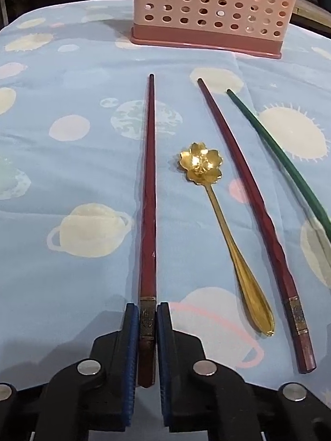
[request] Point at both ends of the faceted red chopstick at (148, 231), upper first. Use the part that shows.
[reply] (151, 74) and (146, 387)
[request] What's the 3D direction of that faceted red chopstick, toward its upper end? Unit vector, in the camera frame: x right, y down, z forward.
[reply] [-0.02, -0.83, 0.56]
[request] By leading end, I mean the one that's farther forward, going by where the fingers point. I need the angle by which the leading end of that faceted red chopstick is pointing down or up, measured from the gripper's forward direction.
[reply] 44° up
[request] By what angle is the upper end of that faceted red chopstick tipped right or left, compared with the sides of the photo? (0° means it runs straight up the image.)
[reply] 1° right
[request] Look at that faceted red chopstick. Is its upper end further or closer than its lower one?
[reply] Further
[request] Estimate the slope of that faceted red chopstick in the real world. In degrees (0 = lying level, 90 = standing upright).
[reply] 2°
